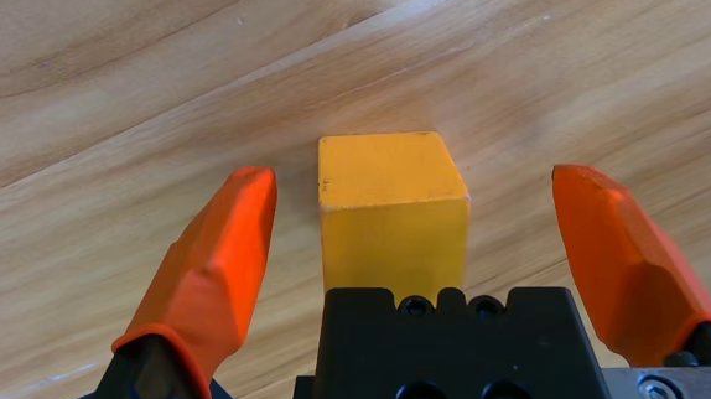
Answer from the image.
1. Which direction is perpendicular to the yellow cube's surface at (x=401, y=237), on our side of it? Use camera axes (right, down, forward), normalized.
x=-0.02, y=0.43, z=-0.90
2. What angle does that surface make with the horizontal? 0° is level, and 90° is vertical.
10°
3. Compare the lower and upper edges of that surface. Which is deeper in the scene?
lower
